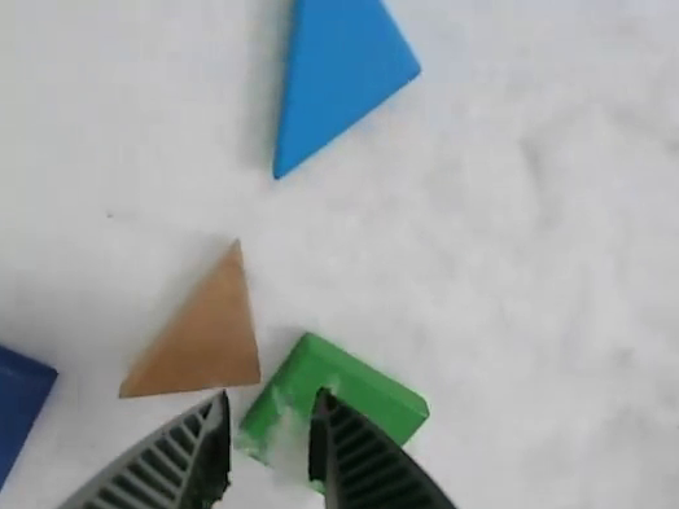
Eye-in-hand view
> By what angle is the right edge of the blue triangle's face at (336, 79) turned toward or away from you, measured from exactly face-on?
7 degrees away.
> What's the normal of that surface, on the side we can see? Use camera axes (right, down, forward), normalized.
[0.13, 0.34, -0.93]
